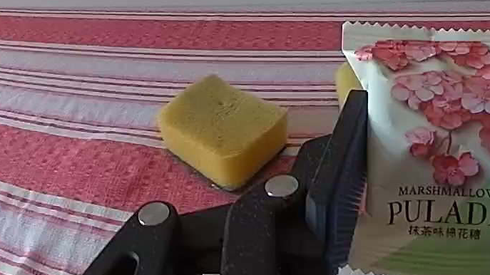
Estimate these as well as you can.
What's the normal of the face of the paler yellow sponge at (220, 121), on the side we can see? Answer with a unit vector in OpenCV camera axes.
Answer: x=-0.13, y=-0.73, z=-0.67
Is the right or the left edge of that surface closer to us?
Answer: right
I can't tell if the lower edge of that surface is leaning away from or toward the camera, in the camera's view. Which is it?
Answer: toward
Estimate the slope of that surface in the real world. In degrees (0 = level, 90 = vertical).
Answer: 1°
